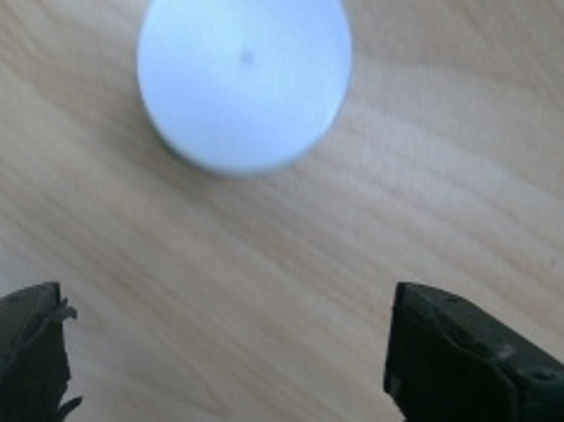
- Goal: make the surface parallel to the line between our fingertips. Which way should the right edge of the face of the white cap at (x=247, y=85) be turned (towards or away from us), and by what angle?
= turn it 2 degrees towards us
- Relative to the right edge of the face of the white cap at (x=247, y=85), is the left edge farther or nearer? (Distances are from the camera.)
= nearer
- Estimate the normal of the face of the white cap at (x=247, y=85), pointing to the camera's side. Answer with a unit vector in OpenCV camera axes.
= [0.21, 0.14, -0.97]
